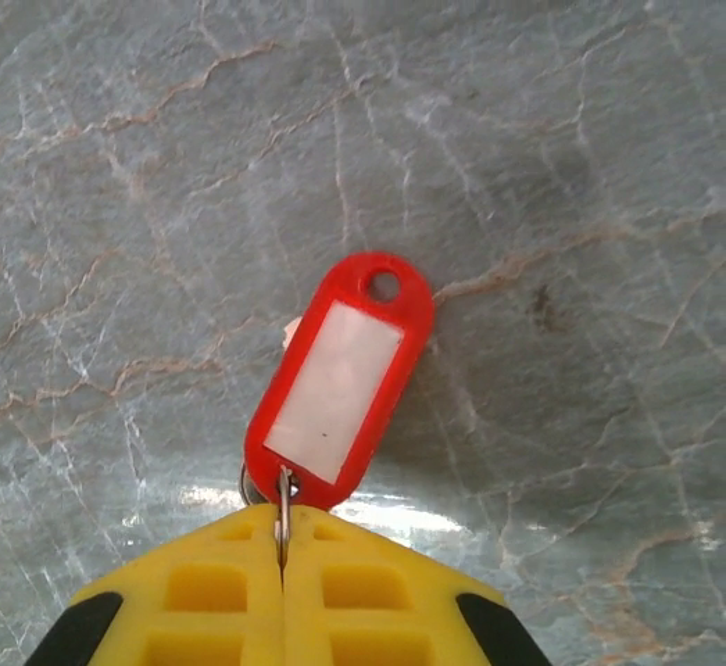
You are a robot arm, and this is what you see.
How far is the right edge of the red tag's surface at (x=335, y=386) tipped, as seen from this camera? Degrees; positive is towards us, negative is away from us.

6

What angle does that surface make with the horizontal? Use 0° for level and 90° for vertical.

15°

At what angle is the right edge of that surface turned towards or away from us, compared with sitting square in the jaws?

towards by 11°

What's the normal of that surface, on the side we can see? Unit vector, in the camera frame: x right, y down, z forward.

[-0.05, -0.01, -1.00]

